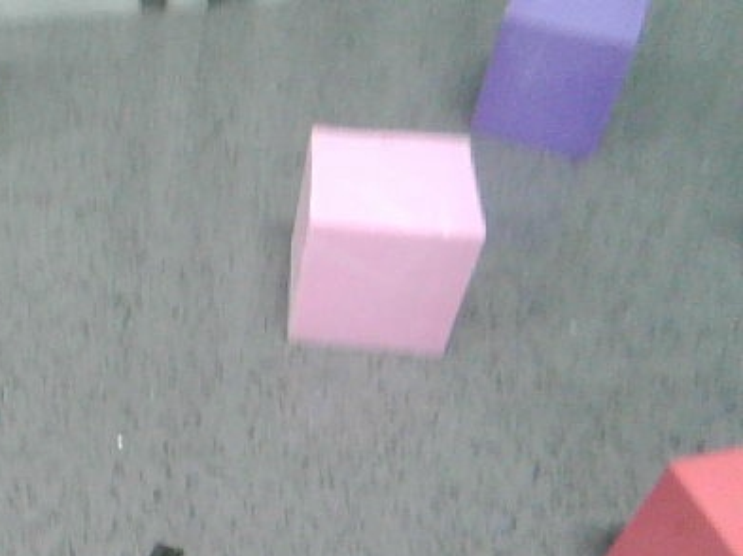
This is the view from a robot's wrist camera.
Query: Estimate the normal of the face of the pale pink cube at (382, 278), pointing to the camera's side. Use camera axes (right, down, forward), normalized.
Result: x=0.03, y=0.64, z=-0.77
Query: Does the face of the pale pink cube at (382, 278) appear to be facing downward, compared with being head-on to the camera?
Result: yep
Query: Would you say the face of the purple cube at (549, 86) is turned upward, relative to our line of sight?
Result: nope
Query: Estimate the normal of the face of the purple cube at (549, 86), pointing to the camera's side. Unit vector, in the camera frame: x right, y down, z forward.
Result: x=-0.31, y=0.59, z=-0.75
